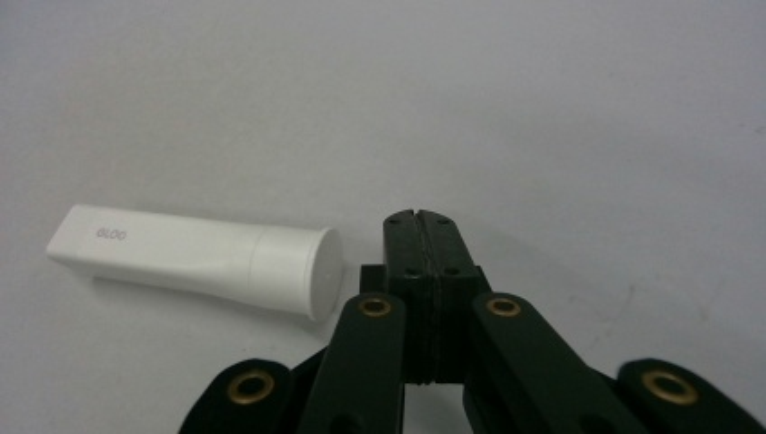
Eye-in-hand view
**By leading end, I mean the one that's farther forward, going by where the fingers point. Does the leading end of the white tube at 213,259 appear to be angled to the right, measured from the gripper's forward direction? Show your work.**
Ends: left 50,234; right 341,279
Axis, right to left (right, down, forward): (-0.96, -0.10, 0.26)
Fingers: (-0.01, -0.31, 0.95)
Result: No

